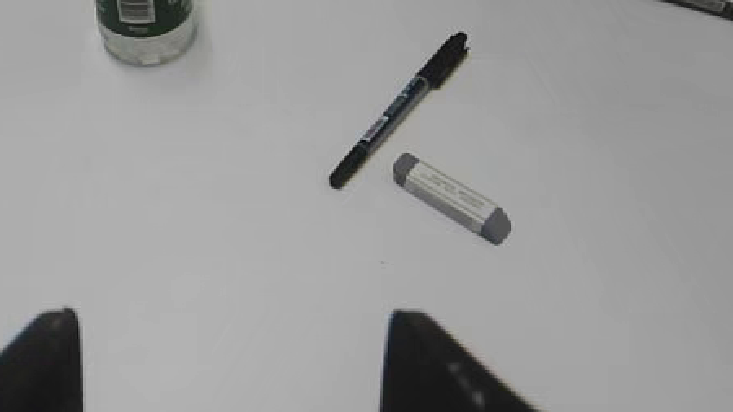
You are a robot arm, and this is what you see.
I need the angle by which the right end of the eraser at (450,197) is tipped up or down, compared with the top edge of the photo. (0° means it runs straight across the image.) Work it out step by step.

Ends: right (509,232); left (395,163)
Result: Down by 31 degrees.

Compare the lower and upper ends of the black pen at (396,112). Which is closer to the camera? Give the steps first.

Ends: upper (467,36); lower (330,185)
Axis, lower to upper (right, down, forward): x=0.55, y=-0.64, z=0.53
Result: The lower end.

